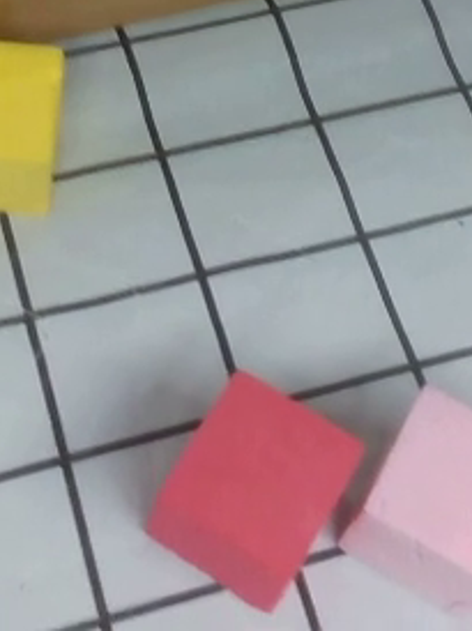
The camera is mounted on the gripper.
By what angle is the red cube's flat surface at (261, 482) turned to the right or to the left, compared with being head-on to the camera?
8 degrees right
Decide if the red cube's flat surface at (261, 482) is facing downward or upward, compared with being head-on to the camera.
up
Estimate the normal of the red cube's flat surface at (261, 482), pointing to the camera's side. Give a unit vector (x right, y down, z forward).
[0.11, -0.35, -0.93]
